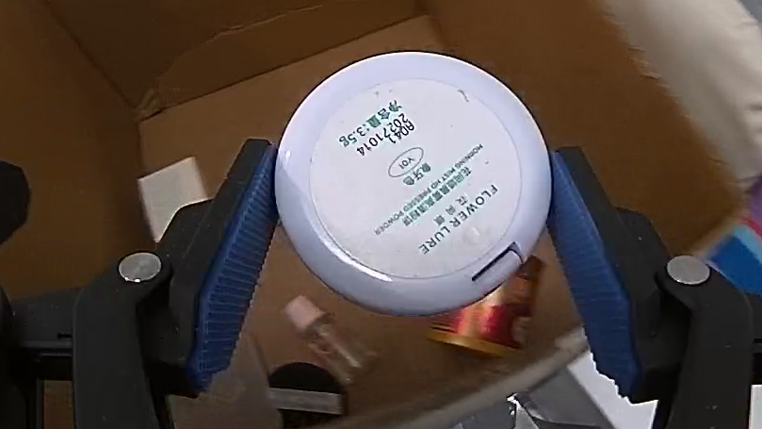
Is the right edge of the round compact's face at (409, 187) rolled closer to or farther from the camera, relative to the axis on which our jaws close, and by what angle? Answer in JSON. {"direction": "none", "degrees": 0}
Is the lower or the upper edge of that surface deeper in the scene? the upper edge
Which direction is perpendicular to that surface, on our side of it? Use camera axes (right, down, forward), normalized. [-0.03, -0.19, -0.98]
